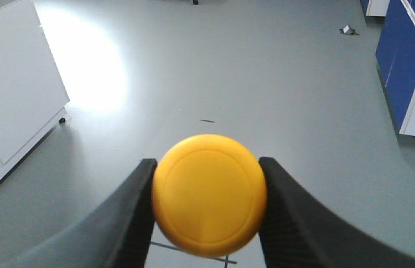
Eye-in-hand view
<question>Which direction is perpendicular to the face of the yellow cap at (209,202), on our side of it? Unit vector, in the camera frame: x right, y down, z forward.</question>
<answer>[0.00, -0.15, -0.99]</answer>
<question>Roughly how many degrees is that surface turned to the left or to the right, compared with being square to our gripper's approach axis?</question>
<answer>2° left</answer>
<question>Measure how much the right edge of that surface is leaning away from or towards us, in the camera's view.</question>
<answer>0°</answer>
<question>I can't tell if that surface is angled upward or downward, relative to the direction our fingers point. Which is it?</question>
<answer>up</answer>
